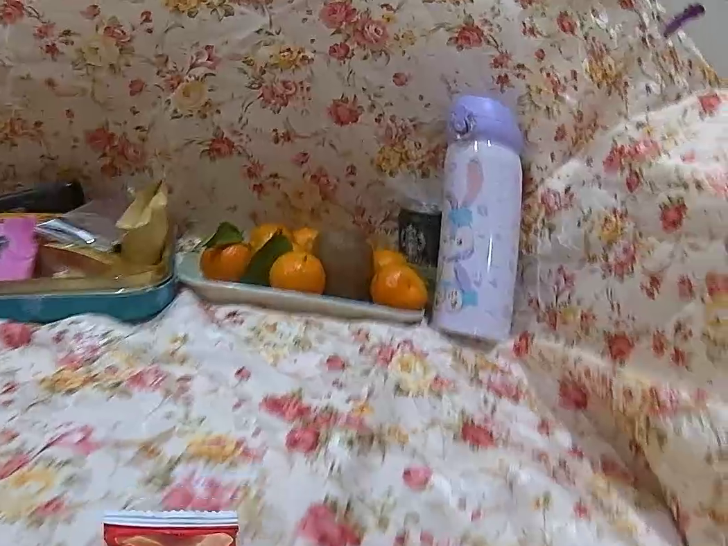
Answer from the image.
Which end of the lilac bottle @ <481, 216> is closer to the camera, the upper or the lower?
The lower end.

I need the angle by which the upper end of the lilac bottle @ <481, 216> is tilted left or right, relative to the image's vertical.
Right by 2 deg.

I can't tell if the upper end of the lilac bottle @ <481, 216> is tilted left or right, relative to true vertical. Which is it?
Left.

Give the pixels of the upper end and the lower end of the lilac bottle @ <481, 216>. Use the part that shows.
<481, 96> and <471, 336>

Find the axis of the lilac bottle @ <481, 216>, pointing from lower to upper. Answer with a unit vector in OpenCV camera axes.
[0.11, -0.99, 0.08]

